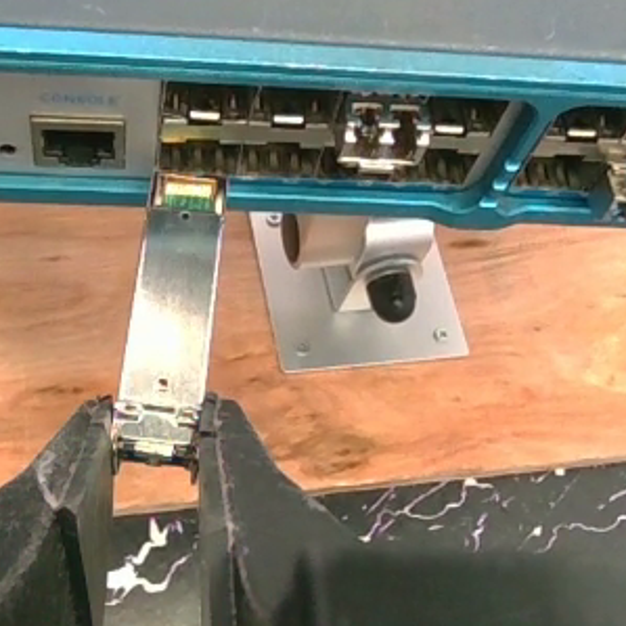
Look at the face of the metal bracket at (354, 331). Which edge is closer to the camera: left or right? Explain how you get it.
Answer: Normal (right, down, forward): x=0.24, y=-0.44, z=-0.87
Result: left
